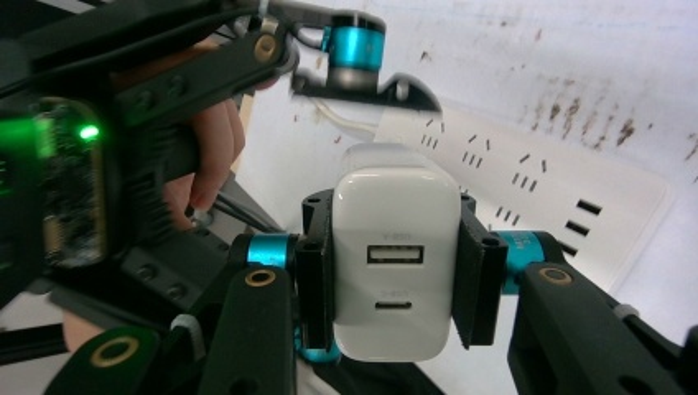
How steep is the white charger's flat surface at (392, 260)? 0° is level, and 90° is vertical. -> 50 degrees.
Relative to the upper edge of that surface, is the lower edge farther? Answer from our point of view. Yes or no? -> Yes.
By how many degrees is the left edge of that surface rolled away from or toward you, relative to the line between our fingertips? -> 0 degrees.
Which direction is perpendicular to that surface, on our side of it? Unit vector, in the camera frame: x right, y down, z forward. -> [0.01, 0.25, -0.97]
